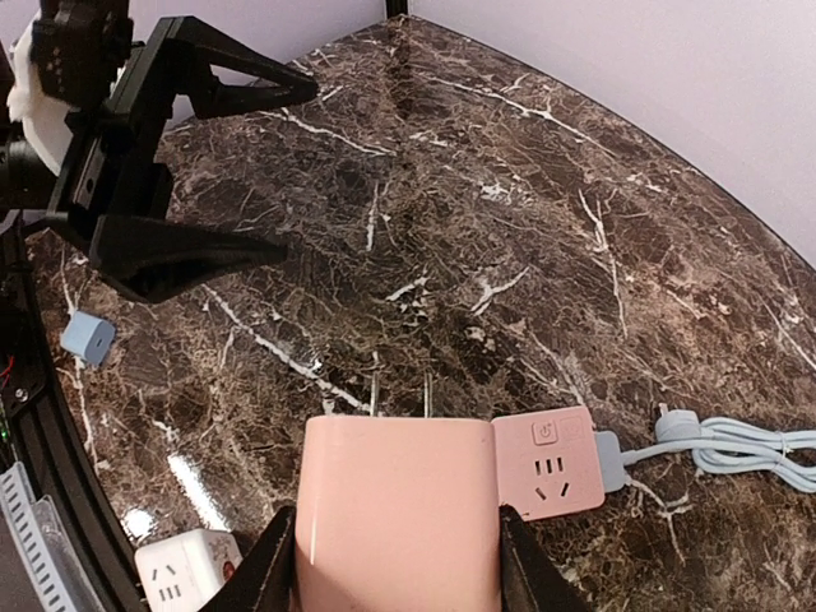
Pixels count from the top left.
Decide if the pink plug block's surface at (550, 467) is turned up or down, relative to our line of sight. up
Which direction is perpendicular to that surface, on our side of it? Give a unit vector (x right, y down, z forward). [-0.01, -0.49, -0.87]
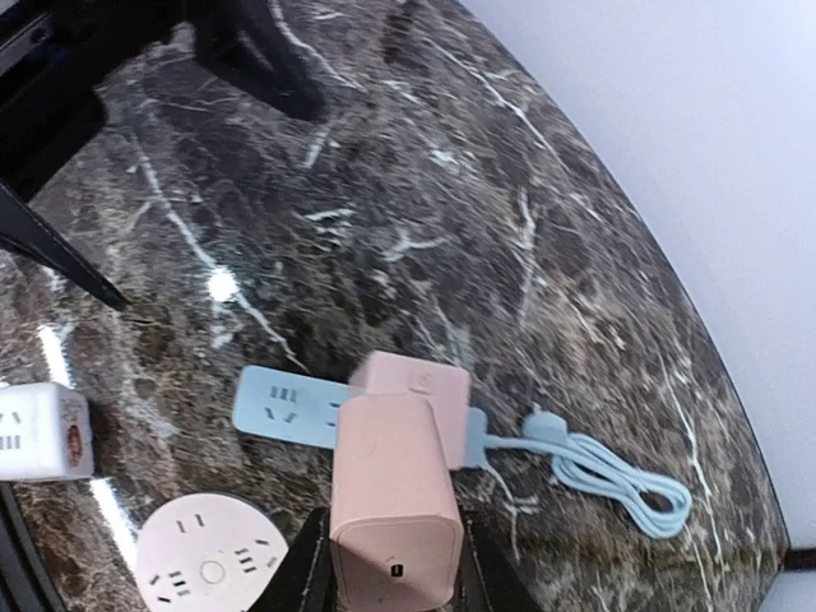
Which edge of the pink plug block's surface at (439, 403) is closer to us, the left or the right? the left edge
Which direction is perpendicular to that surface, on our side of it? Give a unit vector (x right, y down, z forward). [0.32, -0.38, -0.87]
